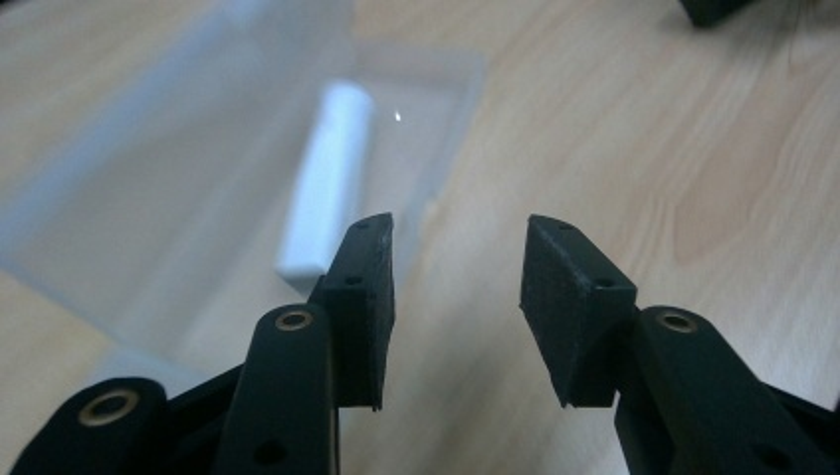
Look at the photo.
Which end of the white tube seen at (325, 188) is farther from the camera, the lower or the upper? Upper.
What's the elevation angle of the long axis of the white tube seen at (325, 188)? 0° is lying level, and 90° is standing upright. 2 degrees.
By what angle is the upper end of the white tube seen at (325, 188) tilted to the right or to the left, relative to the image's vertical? 16 degrees right.
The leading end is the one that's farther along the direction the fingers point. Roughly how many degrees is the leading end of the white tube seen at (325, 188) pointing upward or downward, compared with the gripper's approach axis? 42 degrees up.
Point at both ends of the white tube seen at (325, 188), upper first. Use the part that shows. (356, 84) and (295, 290)
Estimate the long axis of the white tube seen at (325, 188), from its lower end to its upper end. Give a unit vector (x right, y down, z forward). [0.13, -0.86, 0.50]
